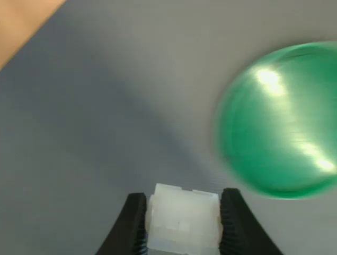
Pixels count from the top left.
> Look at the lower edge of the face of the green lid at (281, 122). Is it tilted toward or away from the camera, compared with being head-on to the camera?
away
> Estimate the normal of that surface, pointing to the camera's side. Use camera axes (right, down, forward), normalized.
[0.00, 0.27, -0.96]
